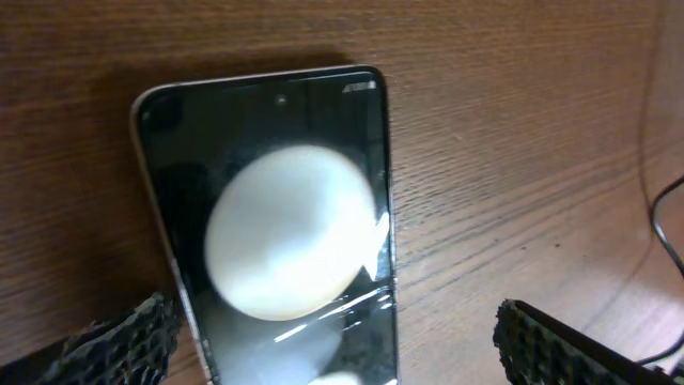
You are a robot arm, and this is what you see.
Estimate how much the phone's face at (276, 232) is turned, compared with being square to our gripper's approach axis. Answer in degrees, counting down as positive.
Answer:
-10
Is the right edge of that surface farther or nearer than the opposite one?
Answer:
farther
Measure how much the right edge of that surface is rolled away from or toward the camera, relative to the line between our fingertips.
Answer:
31 degrees away
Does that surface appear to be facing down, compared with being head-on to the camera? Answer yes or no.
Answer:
yes
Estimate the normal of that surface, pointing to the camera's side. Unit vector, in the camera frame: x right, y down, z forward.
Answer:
x=0.52, y=0.24, z=-0.82
